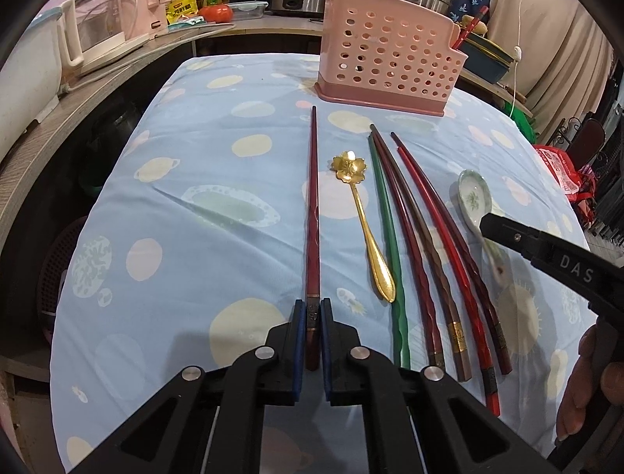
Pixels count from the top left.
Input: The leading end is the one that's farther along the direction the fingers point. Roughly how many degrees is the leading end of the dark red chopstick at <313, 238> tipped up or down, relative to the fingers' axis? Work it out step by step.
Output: Ends: upper <313, 106>; lower <312, 370>
Axis, lower to upper (right, down, forward): x=0.01, y=-0.85, z=0.52
Fingers: x=-0.01, y=-0.24, z=0.97
Result: Up by 45 deg.
